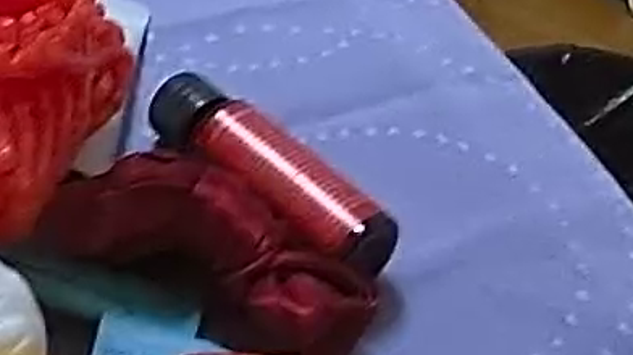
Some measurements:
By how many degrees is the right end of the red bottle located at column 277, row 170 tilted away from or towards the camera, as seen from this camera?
29 deg towards
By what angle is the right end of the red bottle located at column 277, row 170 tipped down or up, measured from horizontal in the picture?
38 deg down
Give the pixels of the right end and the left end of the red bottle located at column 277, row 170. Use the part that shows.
column 389, row 259 and column 161, row 83
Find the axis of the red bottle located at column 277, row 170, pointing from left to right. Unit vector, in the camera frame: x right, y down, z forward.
x=0.73, y=0.53, z=-0.44
